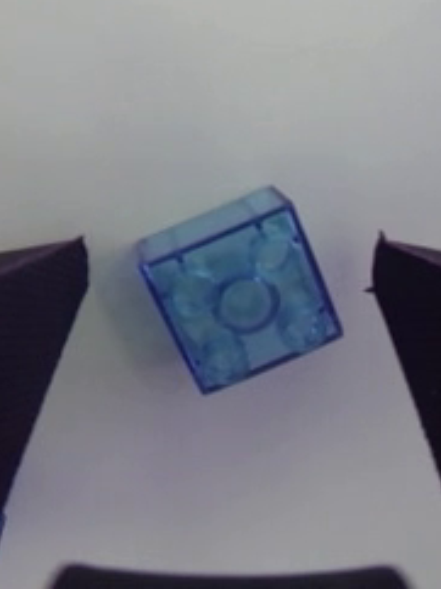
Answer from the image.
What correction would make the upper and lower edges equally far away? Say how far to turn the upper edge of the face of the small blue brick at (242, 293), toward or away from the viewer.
turn it 15 degrees away from the viewer
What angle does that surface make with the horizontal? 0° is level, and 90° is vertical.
6 degrees
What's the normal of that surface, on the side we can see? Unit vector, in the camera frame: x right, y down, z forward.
(0.08, 0.26, -0.96)
